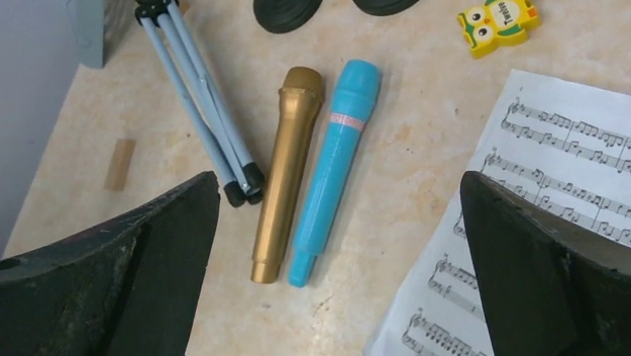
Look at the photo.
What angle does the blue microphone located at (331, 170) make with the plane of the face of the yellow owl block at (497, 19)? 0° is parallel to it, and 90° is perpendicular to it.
4 degrees
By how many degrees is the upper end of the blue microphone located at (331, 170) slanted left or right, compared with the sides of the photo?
right by 17 degrees
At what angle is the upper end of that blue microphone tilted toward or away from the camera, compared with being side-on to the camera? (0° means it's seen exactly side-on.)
toward by 1 degree
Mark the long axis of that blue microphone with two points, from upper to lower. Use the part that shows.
(365, 61) and (295, 286)
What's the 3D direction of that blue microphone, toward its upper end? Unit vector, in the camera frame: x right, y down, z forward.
[0.30, -0.95, -0.05]
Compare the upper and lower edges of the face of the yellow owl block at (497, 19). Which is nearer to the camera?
lower
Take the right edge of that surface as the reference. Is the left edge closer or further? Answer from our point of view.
further
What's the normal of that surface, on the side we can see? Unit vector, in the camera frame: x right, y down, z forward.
[-0.53, -0.20, -0.82]
